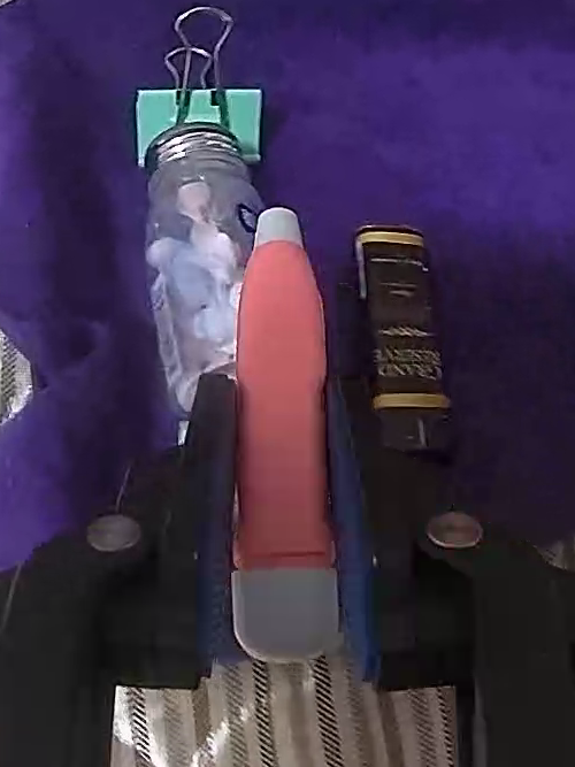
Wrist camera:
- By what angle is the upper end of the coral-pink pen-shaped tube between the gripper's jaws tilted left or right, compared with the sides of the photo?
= 0 degrees
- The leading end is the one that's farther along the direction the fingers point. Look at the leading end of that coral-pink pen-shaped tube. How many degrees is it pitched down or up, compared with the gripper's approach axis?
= Up by 45 degrees
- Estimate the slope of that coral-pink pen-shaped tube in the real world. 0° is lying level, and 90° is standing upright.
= 7 degrees
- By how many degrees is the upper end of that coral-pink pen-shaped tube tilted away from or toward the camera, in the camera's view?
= Away from the camera by 13 degrees
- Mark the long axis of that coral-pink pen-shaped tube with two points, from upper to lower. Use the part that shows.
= (281, 207) and (283, 661)
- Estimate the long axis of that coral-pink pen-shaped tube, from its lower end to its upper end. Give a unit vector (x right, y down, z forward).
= [-0.01, -0.96, 0.28]
